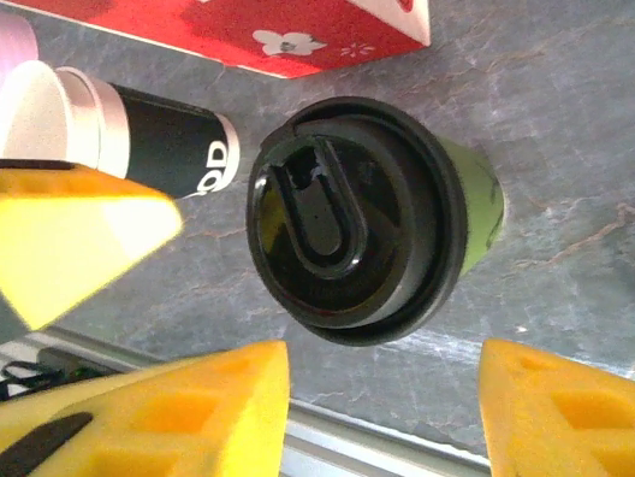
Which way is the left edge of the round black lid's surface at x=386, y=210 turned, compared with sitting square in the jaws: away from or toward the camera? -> Away
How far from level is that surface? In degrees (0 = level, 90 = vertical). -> 3°
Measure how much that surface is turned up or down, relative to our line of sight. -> 6° down
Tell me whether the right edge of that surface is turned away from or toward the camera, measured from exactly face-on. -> Toward
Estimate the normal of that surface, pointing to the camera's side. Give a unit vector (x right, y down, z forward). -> x=-0.58, y=0.14, z=-0.80
